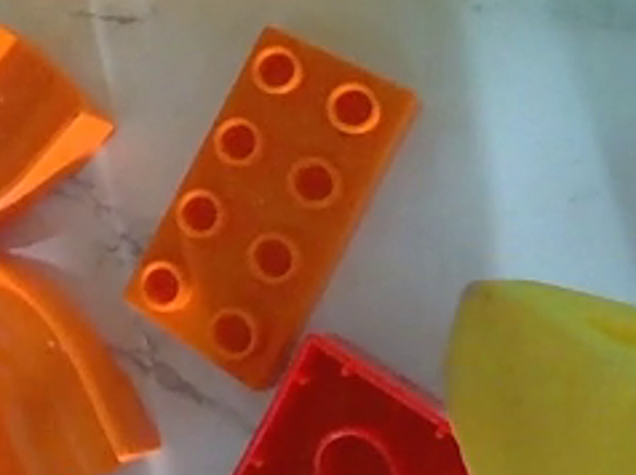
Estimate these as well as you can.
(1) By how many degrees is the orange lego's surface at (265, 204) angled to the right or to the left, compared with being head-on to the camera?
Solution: 15° left
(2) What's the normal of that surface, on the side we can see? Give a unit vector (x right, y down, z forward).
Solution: (-0.22, -0.05, -0.97)
